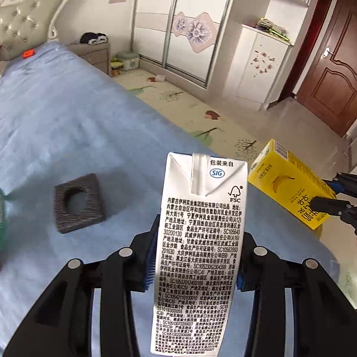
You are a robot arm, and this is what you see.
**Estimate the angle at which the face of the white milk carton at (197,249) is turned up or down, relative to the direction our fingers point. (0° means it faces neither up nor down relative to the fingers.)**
Up by 25°

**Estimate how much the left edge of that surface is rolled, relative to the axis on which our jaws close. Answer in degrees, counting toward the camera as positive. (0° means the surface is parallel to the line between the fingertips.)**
1

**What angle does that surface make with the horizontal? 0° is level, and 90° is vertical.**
30°

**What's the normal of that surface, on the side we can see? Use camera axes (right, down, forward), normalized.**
x=-0.05, y=-0.15, z=-0.99

